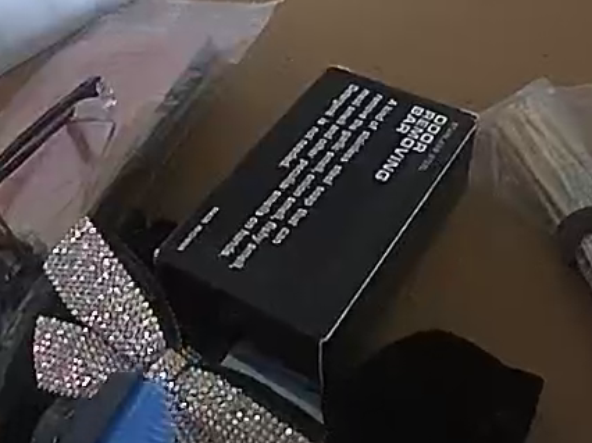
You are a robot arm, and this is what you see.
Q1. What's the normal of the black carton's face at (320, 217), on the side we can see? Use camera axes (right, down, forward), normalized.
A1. x=-0.10, y=-0.62, z=-0.77

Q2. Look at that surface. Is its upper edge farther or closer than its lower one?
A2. farther

